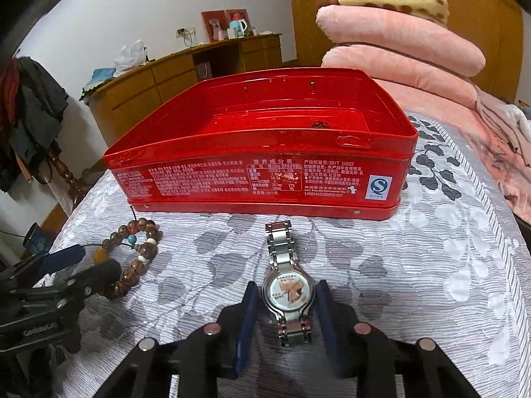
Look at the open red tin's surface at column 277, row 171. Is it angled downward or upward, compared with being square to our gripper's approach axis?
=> downward
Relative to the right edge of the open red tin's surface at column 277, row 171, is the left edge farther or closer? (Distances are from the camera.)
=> farther
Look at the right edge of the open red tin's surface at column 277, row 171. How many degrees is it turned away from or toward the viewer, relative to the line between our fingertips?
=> 7° toward the viewer
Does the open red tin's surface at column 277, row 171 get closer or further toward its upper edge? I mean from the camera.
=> closer
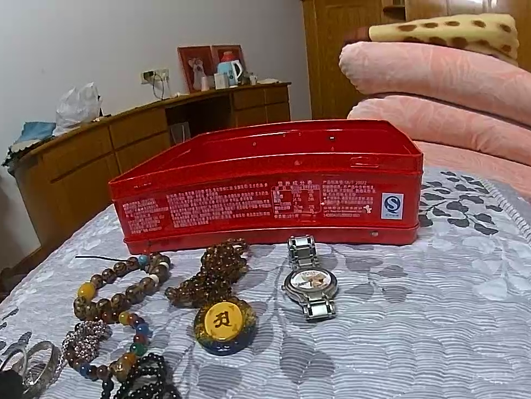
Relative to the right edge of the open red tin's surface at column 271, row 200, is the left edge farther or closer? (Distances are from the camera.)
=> farther
